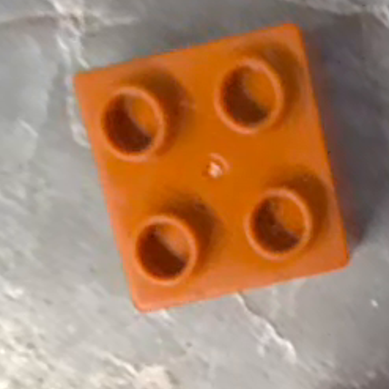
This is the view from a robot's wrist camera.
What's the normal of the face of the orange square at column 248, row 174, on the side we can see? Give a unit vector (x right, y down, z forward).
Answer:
x=-0.20, y=0.07, z=-0.98
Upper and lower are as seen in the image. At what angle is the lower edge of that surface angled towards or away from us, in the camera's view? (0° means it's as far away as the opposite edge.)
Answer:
Away by 3°
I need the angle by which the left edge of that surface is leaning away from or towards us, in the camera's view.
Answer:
Away by 9°
